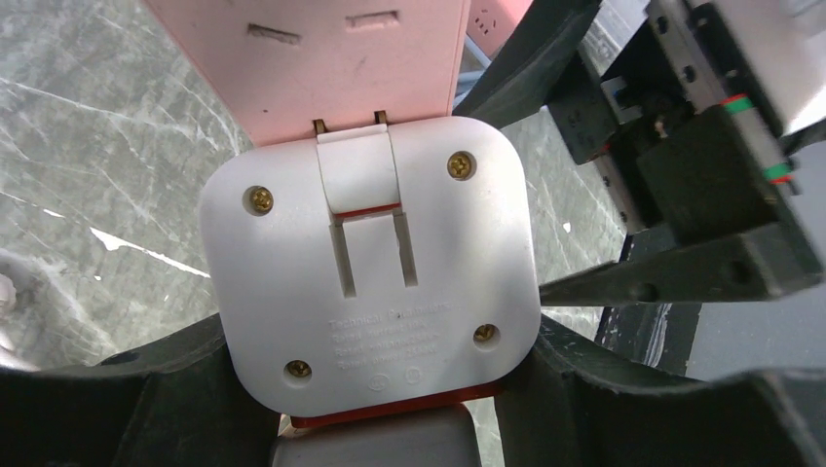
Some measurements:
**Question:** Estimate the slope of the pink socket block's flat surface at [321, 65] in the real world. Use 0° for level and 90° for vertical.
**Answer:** 68 deg

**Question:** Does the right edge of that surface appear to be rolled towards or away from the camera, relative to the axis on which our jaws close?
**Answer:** away

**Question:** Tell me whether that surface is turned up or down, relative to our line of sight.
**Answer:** down

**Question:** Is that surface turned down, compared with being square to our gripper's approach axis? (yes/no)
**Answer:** yes

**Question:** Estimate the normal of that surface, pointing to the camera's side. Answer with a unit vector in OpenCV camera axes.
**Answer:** x=0.18, y=0.89, z=-0.41

